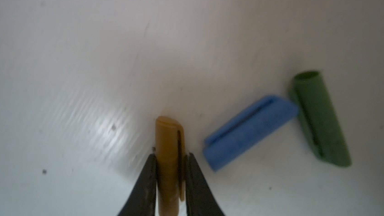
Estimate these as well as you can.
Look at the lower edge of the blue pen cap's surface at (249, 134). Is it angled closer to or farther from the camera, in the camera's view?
Farther from the camera

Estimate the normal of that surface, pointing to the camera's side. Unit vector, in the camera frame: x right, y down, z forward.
[0.07, 0.21, -0.98]

